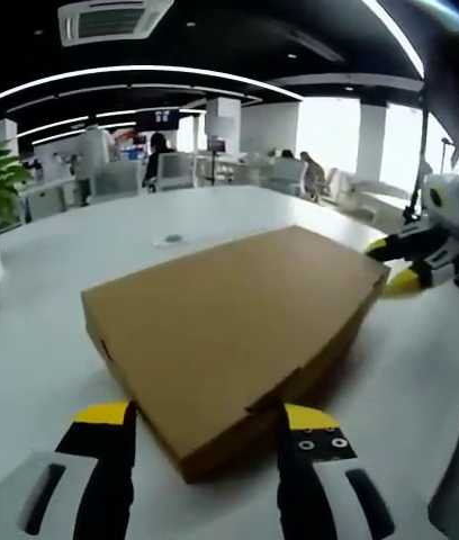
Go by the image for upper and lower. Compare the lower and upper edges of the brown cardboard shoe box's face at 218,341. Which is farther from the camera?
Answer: The upper edge
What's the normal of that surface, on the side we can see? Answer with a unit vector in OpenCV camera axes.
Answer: x=0.08, y=-0.84, z=-0.54
